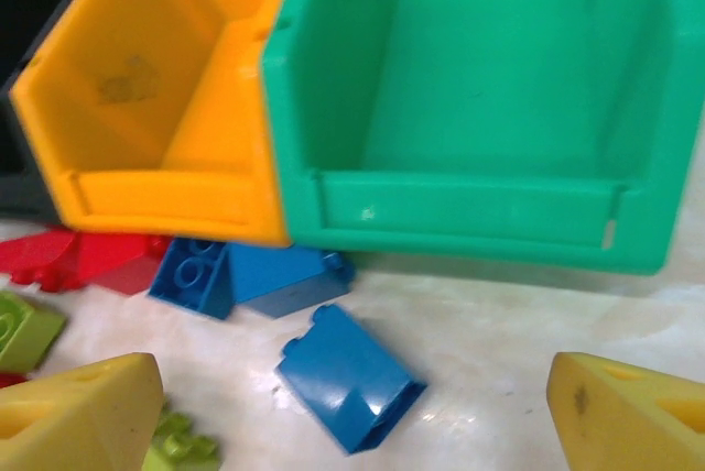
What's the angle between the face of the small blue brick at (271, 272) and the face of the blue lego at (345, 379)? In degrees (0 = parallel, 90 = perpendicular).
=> 2 degrees
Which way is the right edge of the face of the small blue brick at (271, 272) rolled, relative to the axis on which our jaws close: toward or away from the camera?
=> toward
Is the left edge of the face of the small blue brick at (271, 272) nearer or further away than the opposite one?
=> further away
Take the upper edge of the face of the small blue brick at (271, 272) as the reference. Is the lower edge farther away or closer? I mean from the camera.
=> closer
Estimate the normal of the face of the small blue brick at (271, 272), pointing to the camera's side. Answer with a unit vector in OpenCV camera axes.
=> (-0.30, -0.32, -0.90)
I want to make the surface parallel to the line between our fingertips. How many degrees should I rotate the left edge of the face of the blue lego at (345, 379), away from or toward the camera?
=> turn it toward the camera by 16 degrees
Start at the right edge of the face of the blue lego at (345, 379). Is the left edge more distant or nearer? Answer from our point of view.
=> more distant
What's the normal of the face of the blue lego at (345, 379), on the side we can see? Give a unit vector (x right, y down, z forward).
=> (-0.28, -0.35, -0.89)
